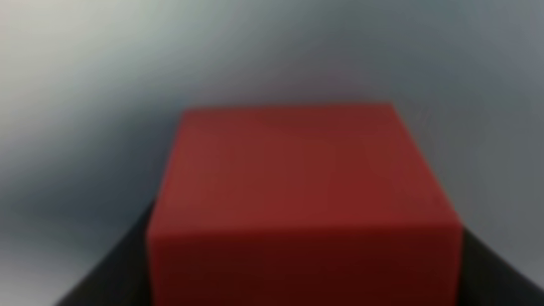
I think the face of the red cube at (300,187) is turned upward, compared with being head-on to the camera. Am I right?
yes
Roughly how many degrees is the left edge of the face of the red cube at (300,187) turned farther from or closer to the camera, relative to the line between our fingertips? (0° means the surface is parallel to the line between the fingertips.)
0°
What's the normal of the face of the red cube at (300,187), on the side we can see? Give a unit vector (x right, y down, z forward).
[0.00, -0.79, -0.62]
